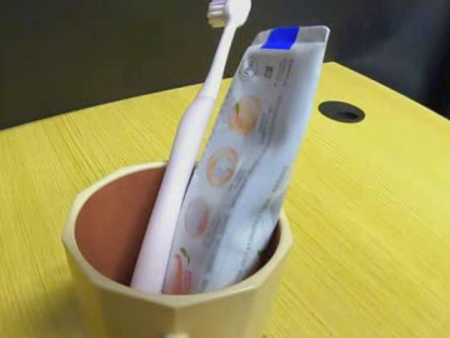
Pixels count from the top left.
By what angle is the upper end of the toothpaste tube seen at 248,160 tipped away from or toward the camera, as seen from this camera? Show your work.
Ends: upper 297,18; lower 194,301
Axis, lower to upper (right, down, forward): [0.31, -0.95, -0.04]
Result: 0°
